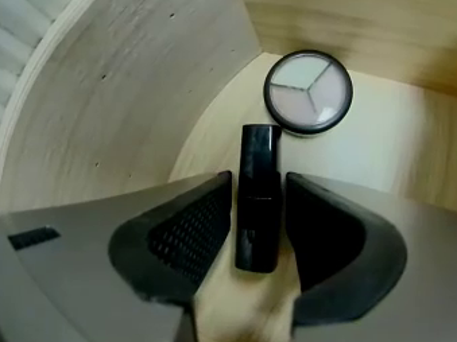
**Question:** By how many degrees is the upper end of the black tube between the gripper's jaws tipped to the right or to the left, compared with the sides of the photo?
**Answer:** 1° to the right

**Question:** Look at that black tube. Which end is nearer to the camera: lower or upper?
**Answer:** The upper end

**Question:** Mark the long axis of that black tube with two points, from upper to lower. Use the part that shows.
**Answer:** (261,124) and (258,273)

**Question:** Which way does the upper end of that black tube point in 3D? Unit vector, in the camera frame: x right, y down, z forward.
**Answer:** (0.04, -0.99, -0.10)

